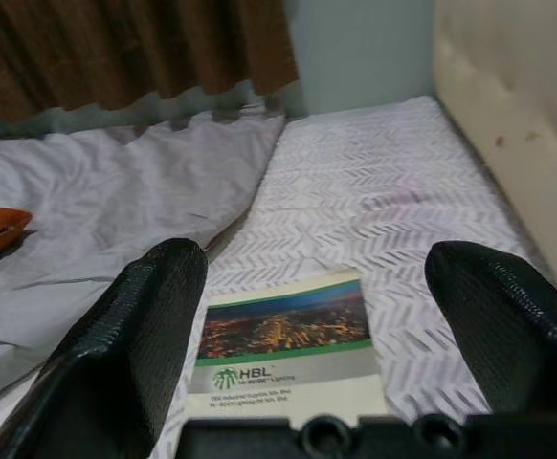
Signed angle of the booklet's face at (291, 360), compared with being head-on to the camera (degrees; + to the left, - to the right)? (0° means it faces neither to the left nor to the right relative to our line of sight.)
15
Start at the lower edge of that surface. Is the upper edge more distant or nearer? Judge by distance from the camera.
more distant
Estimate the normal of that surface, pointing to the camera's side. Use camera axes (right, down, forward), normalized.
x=-0.23, y=-0.78, z=-0.58
